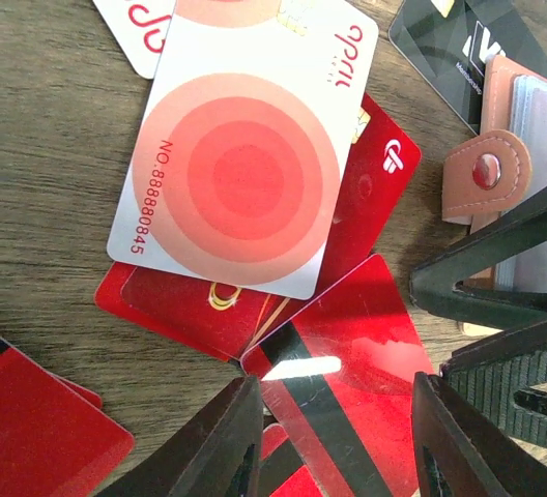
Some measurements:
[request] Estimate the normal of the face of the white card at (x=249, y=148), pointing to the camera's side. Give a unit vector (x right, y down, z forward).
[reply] (0.38, 0.06, -0.92)
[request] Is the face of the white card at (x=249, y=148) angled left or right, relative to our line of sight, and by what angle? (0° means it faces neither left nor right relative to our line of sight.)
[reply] 19° right
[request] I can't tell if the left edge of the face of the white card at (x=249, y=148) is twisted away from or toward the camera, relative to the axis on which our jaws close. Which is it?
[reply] Toward the camera
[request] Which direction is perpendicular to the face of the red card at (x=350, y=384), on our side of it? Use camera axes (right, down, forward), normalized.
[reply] (0.40, 0.05, -0.92)
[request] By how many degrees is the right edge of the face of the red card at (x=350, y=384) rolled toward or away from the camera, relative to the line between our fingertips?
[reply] 32° away from the camera
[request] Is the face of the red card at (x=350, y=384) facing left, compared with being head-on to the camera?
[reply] No
